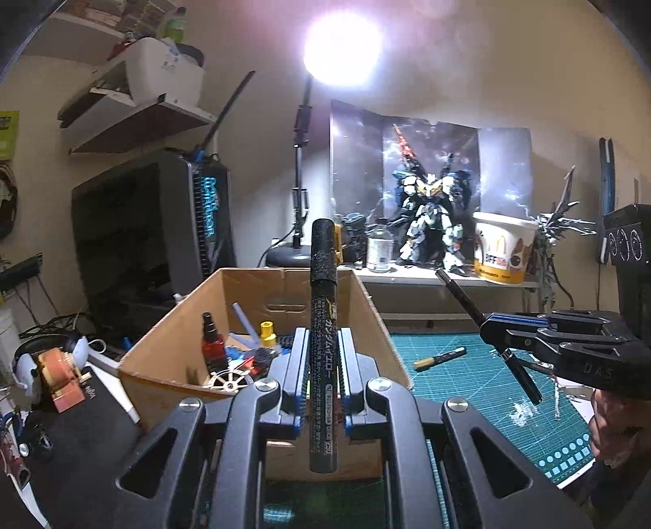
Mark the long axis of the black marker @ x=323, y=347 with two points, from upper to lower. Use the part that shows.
x=322, y=218 and x=325, y=473
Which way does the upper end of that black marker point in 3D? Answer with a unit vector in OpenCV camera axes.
(-0.01, -0.86, 0.51)
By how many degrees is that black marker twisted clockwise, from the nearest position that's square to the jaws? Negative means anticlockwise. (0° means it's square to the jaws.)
-1
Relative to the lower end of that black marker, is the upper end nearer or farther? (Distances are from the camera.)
Farther
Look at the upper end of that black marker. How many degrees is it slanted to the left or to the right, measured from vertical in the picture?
To the left by 1°
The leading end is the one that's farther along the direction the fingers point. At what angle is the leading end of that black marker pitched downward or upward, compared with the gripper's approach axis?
Upward by 46°
